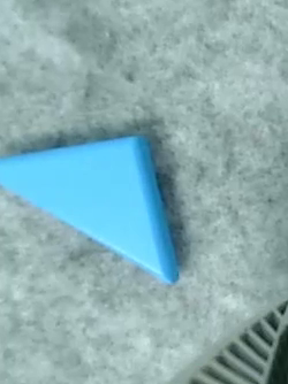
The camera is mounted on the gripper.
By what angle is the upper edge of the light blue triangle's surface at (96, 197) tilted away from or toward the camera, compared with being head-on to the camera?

Toward the camera by 9 deg.

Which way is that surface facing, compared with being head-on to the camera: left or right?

Left.

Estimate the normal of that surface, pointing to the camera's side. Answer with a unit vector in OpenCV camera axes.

[-0.35, 0.13, -0.93]

